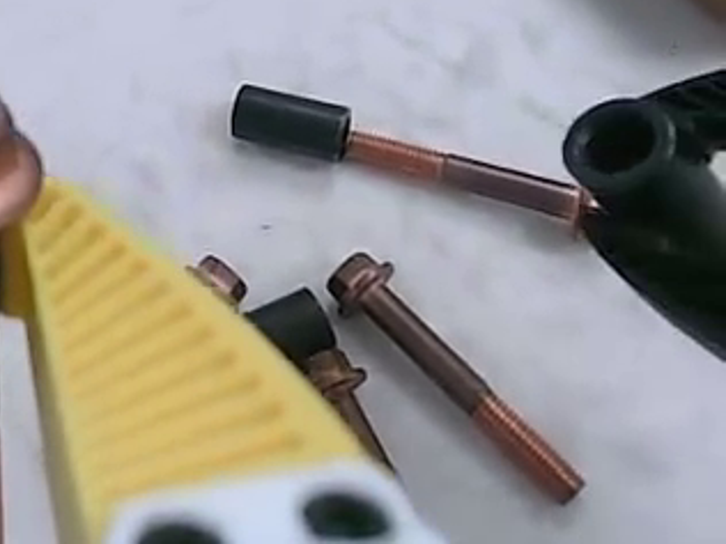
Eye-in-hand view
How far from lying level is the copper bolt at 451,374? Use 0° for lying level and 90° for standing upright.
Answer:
5 deg
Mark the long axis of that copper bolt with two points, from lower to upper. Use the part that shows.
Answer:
573,497 and 342,263
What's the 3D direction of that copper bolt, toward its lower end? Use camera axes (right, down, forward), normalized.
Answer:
x=0.68, y=0.70, z=-0.22
